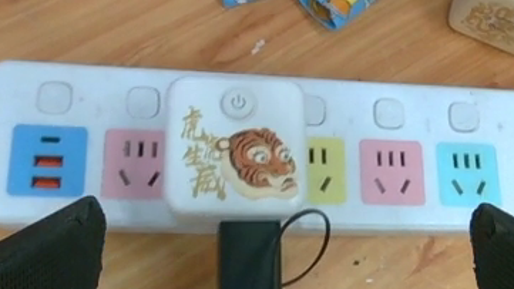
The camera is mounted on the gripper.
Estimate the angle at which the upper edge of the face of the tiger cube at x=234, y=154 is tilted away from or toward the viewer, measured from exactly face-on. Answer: 12° away
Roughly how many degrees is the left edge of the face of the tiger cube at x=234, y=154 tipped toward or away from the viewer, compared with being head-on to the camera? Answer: 6° toward
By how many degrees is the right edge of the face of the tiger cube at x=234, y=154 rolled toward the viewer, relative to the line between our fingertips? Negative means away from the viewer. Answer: -11
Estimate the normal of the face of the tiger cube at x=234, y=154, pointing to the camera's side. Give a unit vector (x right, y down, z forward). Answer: x=0.14, y=-0.22, z=-0.97
